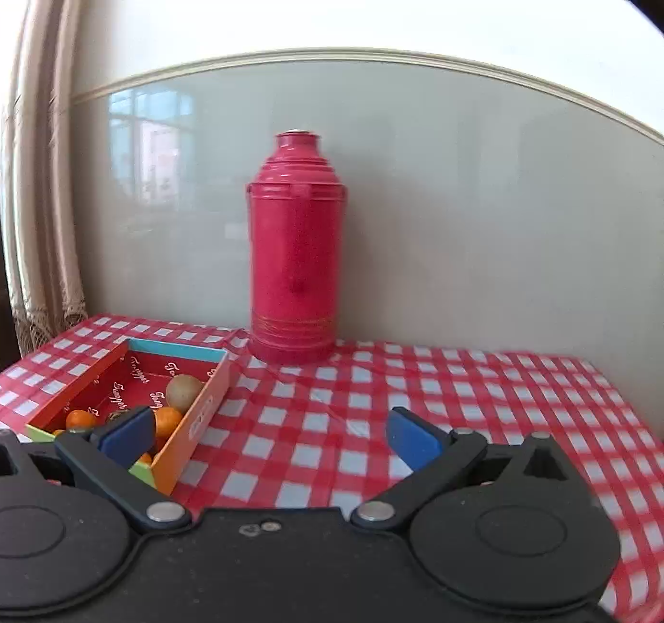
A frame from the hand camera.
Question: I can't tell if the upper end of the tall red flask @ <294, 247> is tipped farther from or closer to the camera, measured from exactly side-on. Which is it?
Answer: Closer.

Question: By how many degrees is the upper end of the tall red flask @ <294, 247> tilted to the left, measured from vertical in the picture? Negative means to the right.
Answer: -2

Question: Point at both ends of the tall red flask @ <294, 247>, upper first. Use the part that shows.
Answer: <298, 130> and <288, 364>

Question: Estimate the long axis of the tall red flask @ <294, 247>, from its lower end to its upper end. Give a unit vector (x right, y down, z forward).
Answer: [0.08, -0.95, -0.31]

